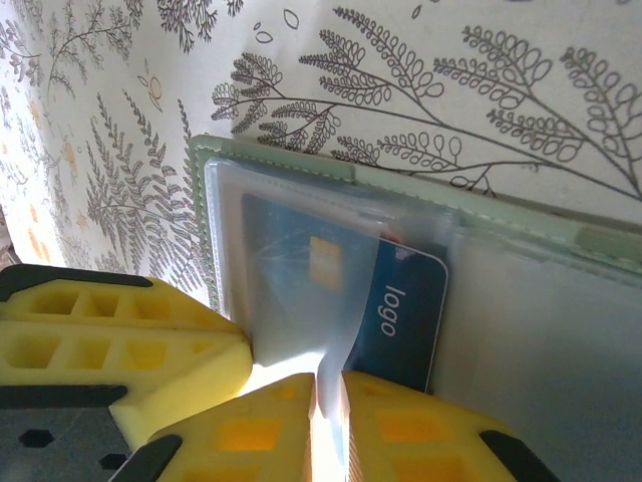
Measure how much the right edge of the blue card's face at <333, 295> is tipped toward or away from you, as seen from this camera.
46 degrees toward me

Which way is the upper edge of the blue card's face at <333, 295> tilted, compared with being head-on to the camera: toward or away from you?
toward me

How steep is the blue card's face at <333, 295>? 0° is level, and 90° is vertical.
4 degrees

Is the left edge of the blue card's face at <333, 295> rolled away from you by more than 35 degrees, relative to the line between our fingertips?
yes

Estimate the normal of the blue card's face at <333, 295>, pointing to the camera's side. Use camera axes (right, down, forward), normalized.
x=-0.70, y=0.22, z=-0.68

